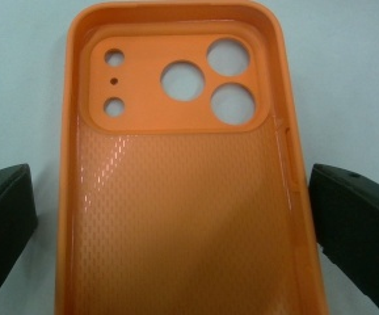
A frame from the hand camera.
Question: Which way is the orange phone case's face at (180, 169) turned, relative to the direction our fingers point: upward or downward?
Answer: Up

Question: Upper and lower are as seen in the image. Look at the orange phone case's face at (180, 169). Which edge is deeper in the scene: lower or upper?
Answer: Upper

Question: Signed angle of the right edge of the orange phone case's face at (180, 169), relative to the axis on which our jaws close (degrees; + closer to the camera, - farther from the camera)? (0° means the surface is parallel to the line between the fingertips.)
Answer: 0

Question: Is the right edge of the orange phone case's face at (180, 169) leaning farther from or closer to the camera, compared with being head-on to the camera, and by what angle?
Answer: Farther by 8 deg

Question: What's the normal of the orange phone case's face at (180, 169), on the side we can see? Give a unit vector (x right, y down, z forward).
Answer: x=0.16, y=-0.22, z=-0.96

